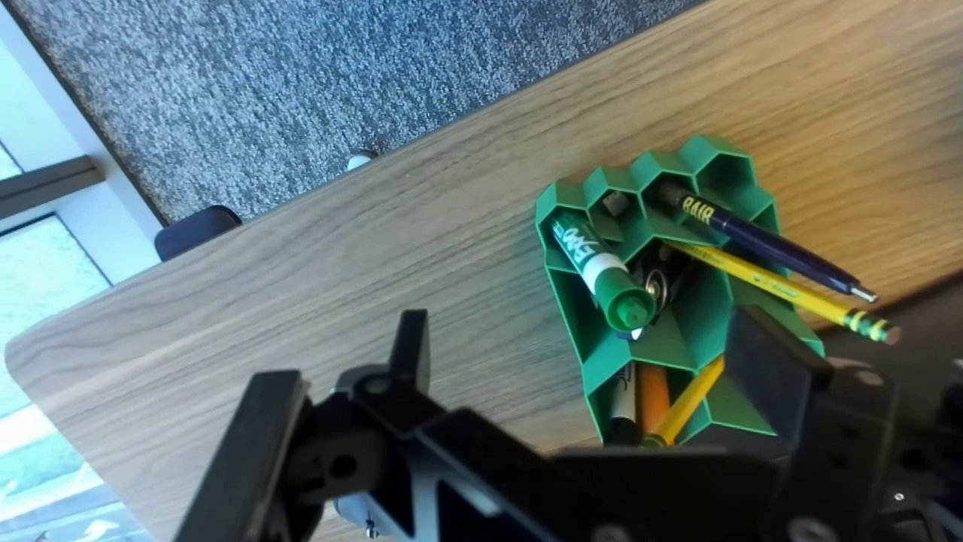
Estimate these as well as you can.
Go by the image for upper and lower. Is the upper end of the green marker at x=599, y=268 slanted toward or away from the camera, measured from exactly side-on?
away from the camera
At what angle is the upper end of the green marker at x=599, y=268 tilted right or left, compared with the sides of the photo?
left by 35 degrees
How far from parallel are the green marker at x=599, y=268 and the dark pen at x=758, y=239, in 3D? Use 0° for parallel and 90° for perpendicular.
15 degrees
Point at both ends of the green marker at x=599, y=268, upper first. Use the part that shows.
x=559, y=210 and x=641, y=327
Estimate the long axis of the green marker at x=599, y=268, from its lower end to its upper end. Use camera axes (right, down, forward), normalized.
x=-0.13, y=-0.45, z=0.88
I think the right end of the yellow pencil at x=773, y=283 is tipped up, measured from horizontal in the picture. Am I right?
no
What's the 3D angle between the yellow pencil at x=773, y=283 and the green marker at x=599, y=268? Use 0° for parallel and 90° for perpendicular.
15 degrees
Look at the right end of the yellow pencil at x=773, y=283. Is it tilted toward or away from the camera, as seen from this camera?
toward the camera
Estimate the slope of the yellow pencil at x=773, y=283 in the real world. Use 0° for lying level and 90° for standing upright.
61 degrees
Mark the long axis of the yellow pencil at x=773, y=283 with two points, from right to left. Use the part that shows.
x=898, y=338 and x=668, y=237
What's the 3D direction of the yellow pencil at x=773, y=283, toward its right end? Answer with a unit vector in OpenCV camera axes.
x=0.37, y=0.35, z=-0.86
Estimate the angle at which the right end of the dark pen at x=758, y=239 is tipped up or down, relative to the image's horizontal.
down by 27 degrees
